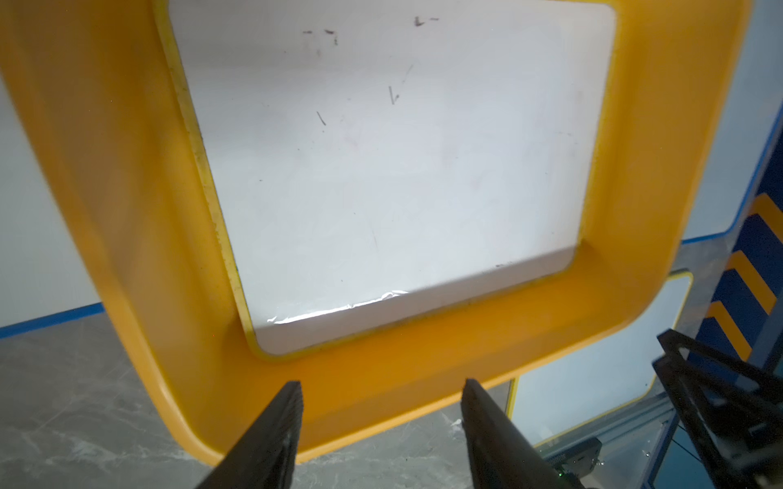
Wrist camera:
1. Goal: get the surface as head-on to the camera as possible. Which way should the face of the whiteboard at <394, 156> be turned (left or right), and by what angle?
turn it left by 22°
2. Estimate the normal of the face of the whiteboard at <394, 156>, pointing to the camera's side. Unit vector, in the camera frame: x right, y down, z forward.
x=0.37, y=0.36, z=-0.86
